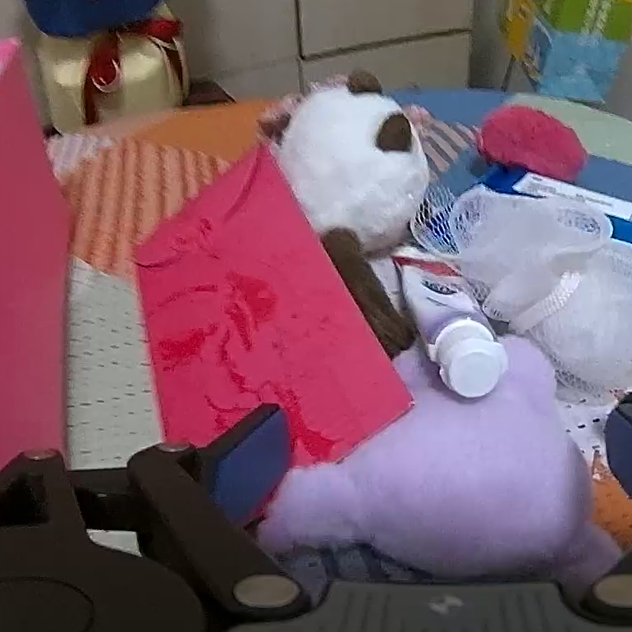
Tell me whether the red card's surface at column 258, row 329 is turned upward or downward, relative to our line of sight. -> up
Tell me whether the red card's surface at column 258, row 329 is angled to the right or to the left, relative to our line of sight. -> left
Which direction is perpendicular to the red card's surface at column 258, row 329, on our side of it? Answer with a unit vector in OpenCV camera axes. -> [-0.53, -0.52, -0.67]
